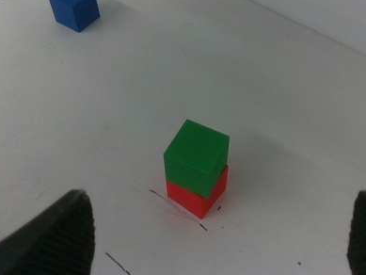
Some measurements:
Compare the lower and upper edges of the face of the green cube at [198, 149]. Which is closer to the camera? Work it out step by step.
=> Normal (right, down, forward): x=-0.02, y=-0.52, z=-0.85
Result: The lower edge
